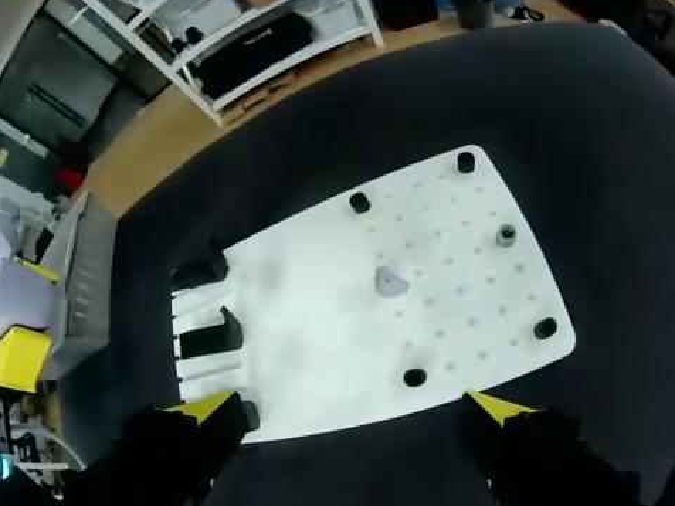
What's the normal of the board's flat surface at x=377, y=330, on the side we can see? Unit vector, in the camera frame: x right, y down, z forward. (-0.37, -0.36, -0.86)
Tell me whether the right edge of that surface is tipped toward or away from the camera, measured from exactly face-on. toward the camera
